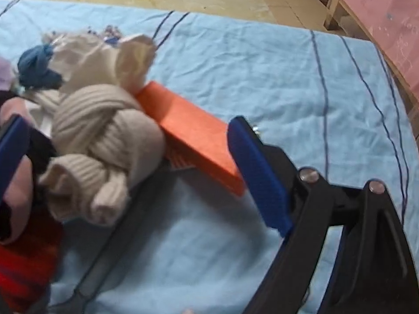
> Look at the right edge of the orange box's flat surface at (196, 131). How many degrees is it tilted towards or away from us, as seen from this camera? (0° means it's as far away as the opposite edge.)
4 degrees towards
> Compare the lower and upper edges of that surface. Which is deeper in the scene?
upper
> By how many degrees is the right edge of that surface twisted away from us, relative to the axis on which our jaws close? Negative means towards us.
-15
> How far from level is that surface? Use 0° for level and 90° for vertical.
11 degrees
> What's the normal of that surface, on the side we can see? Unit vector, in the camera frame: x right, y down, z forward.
(-0.02, -0.48, -0.88)
